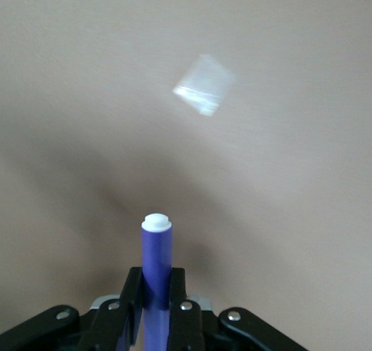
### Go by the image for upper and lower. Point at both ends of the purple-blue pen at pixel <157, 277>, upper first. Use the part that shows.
<157, 213> and <157, 350>

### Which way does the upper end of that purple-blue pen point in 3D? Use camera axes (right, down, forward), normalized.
[0.02, -0.98, -0.20]

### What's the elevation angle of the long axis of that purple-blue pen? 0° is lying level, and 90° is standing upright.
3°

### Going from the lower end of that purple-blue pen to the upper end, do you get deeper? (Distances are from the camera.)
No

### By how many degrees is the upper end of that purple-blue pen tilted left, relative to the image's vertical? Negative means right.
0

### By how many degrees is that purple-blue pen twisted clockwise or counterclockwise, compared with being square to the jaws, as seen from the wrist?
Clockwise by 2°

